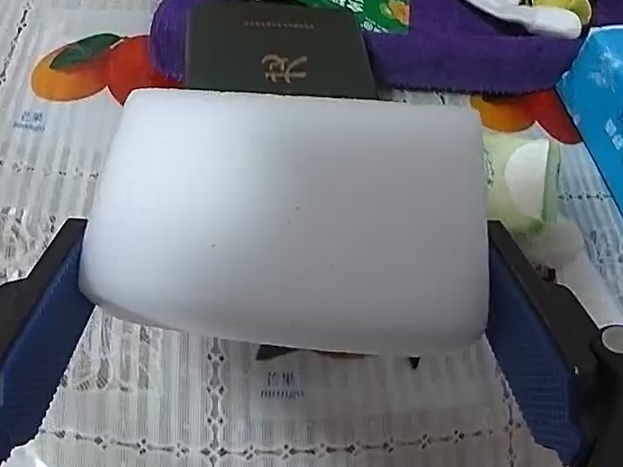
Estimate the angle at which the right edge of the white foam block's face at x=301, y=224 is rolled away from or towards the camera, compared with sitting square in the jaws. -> 5 deg towards
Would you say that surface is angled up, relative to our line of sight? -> Yes
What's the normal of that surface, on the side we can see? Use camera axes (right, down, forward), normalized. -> (-0.02, -0.33, -0.95)
